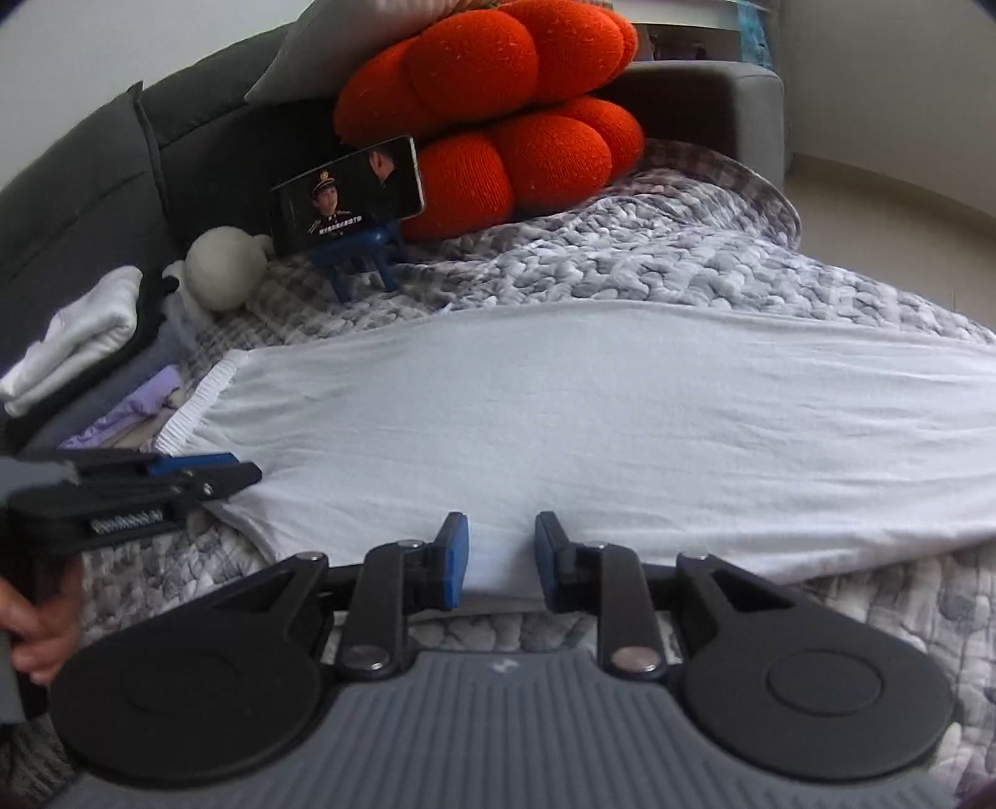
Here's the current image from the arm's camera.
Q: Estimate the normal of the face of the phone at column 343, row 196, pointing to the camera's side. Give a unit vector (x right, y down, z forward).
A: (-0.23, 0.26, -0.94)
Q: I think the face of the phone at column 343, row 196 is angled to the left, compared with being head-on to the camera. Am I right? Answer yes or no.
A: Yes
